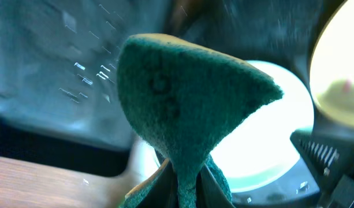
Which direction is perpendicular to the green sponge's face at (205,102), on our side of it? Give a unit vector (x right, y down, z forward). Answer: [0.00, 0.25, -0.97]
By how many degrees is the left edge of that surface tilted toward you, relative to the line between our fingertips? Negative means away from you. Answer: 3
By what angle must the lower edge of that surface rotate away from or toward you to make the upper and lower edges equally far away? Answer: Turn it toward me by 14 degrees
